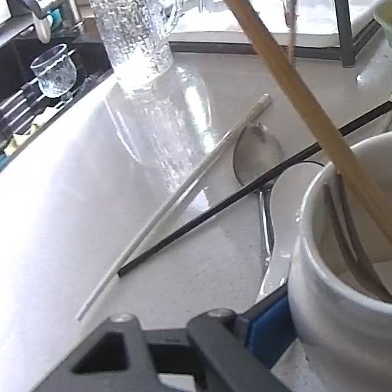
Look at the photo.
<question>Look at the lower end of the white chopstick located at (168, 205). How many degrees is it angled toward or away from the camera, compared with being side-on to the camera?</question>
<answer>Toward by 23°.</answer>
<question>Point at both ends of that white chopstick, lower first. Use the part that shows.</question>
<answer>(76, 320) and (272, 98)</answer>
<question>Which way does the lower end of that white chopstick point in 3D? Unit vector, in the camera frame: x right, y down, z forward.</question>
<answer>(-0.62, 0.67, -0.41)</answer>
